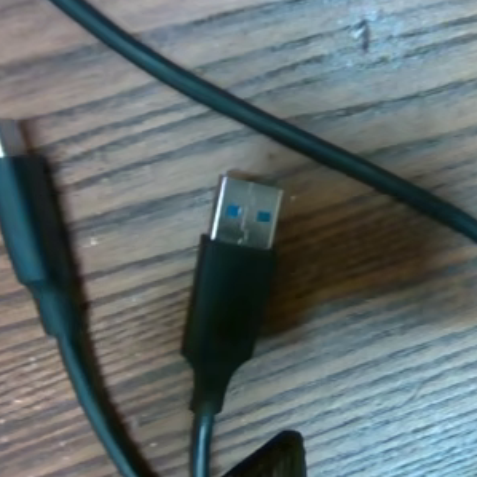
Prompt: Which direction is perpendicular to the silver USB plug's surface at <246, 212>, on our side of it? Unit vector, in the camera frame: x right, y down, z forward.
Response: [0.05, 0.04, -1.00]

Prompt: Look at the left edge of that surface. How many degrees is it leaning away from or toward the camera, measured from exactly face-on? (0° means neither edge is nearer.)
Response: 4° toward.

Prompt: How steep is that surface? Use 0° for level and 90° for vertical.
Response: 16°.

